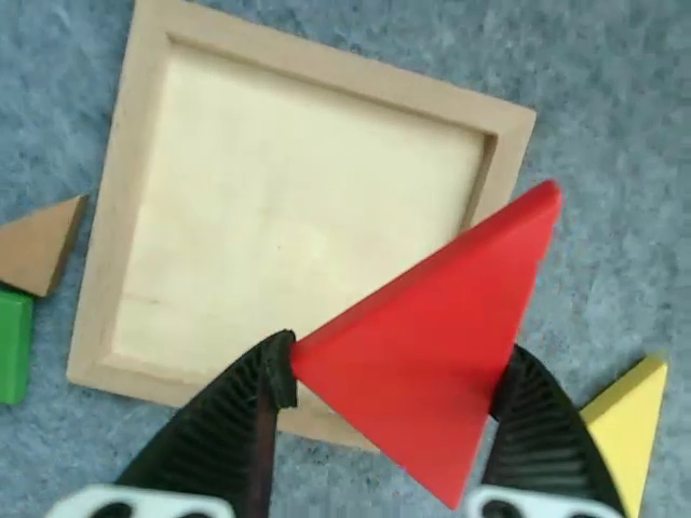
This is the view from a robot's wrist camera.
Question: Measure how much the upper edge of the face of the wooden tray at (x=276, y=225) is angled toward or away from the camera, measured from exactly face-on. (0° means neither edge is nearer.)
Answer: 8° toward

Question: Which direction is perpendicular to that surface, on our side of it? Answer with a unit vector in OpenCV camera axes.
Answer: [0.03, 0.20, -0.98]

